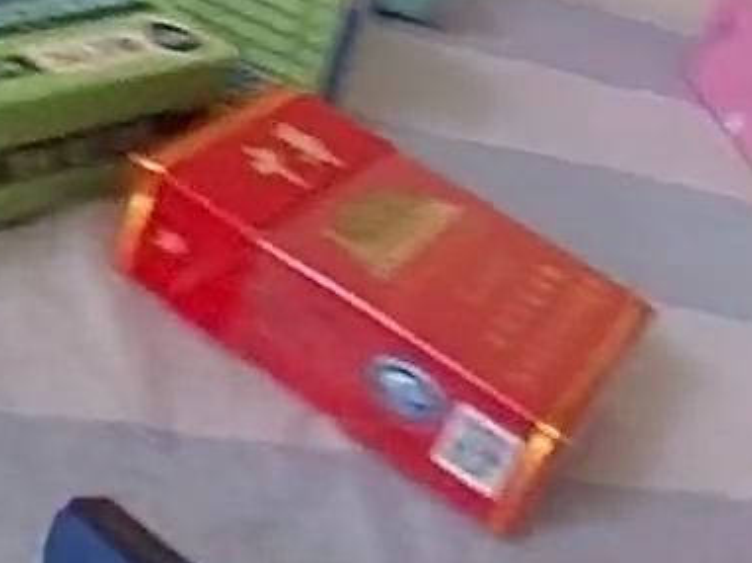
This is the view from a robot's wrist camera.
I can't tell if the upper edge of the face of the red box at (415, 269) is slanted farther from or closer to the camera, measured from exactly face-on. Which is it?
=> Farther
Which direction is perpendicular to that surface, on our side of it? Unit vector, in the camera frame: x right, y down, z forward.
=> (0.36, -0.77, -0.52)
